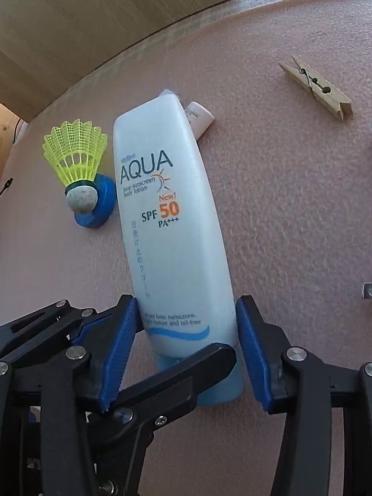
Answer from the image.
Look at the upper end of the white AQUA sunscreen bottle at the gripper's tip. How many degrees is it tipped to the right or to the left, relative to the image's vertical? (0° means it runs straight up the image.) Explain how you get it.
Ends: upper (145, 97); lower (196, 362)
Result: left by 11°
